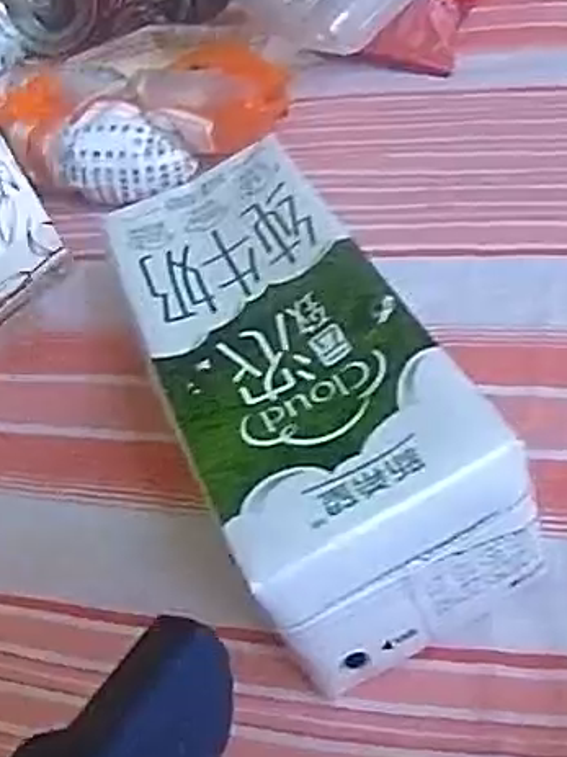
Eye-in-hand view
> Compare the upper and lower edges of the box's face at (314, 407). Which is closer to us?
Lower
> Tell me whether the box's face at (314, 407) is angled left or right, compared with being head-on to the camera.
Left
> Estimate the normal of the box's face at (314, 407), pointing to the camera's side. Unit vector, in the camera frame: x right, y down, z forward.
[-0.32, -0.70, -0.64]
